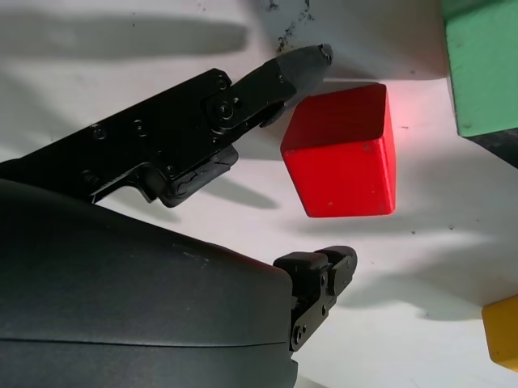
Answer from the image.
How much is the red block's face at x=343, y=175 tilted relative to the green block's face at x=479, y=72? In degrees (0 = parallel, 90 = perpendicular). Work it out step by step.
Normal (right, down, forward): [-0.33, 0.65, -0.68]
Other normal: [-0.29, 0.72, -0.63]
Result: 5 degrees
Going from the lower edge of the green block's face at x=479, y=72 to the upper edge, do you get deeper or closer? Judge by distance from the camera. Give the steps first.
Normal (right, down, forward): [-0.29, 0.72, -0.63]
Result: closer
